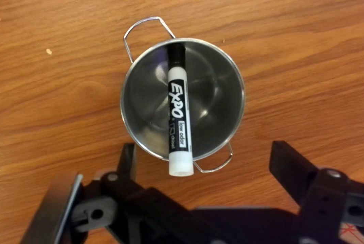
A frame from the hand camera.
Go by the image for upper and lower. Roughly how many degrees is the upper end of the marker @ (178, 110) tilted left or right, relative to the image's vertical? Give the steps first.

Ends: upper (175, 43); lower (181, 176)
Result: 3 degrees left

